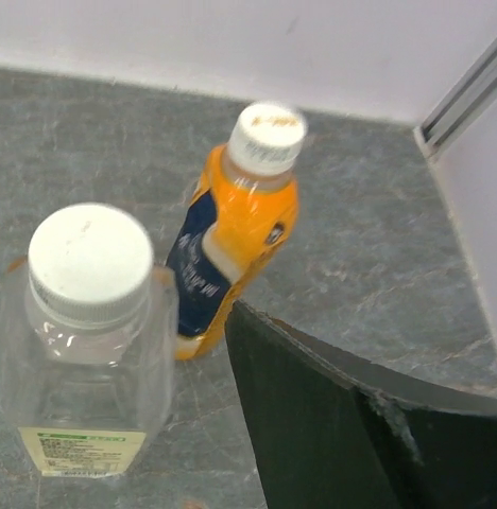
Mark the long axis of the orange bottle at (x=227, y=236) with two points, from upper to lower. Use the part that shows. (x=274, y=102) and (x=183, y=360)
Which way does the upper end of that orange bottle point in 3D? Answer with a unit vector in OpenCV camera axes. x=0.27, y=-0.67, z=-0.69
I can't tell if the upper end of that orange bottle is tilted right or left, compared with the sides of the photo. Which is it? right
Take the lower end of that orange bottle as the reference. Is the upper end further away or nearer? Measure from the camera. nearer
